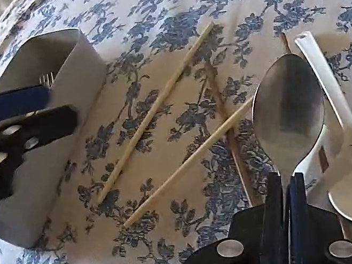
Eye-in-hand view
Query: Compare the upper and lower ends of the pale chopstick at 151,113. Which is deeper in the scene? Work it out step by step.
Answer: Ends: lower 97,207; upper 213,23
Axis, upper to lower (right, down, forward): x=-0.51, y=0.83, z=-0.23
Result: upper
